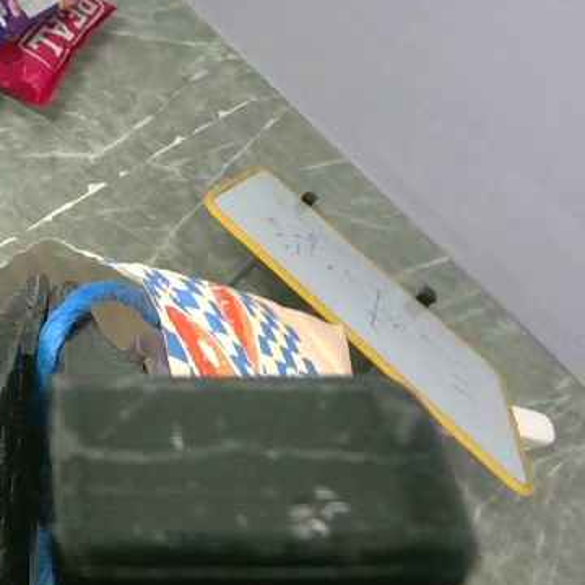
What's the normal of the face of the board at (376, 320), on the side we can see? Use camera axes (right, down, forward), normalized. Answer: (0.67, -0.67, -0.33)
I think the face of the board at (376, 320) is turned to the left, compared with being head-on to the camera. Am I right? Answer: Nope
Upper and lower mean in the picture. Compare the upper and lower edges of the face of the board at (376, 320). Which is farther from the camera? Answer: The upper edge
